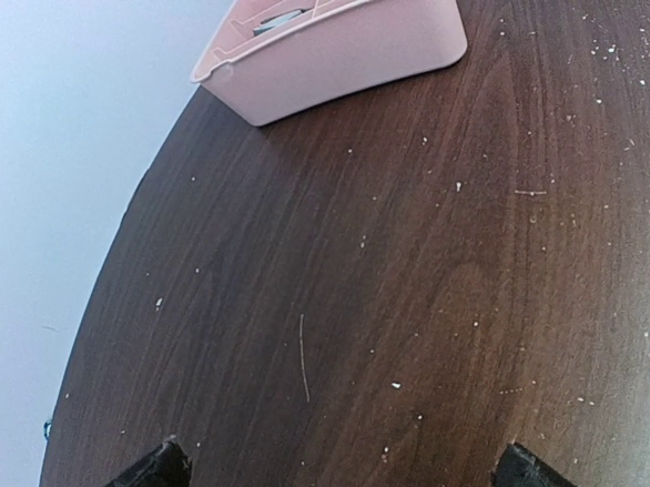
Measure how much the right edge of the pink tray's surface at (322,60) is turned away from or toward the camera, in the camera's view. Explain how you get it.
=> Normal (right, down, forward): [-0.10, 0.89, -0.44]
Result: 8 degrees toward the camera
